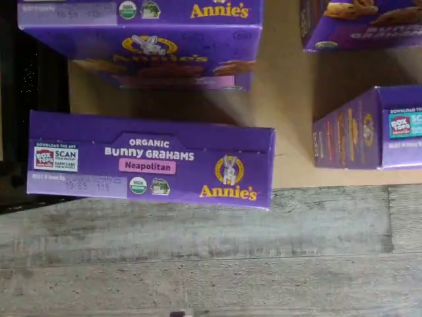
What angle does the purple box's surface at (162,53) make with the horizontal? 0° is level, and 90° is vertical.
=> 89°
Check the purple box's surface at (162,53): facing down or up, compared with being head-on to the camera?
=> down
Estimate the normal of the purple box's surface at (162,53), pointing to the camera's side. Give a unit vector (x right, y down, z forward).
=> x=-0.01, y=1.00, z=-0.03
